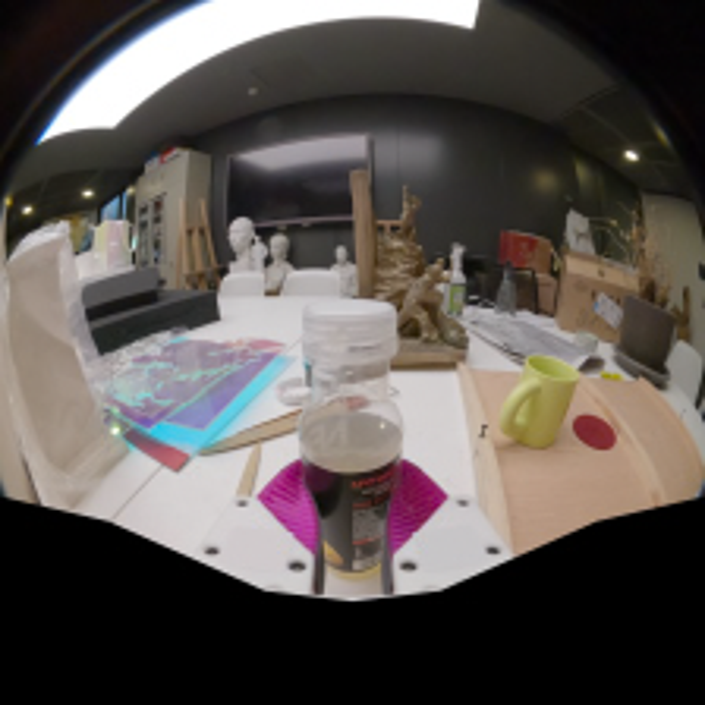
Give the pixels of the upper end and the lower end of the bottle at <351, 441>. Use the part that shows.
<346, 300> and <356, 577>

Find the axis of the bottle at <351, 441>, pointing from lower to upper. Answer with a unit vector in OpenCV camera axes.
[-0.03, -0.98, -0.21]

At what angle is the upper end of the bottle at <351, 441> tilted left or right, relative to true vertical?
Left by 2°

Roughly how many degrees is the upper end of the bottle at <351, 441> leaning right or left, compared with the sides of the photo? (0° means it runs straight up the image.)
Left by 2°

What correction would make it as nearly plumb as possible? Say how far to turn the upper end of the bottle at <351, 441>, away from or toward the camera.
Turn it toward the camera by 10°

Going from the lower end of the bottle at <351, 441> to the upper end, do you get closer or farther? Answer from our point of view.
Closer

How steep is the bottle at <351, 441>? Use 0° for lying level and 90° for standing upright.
80°

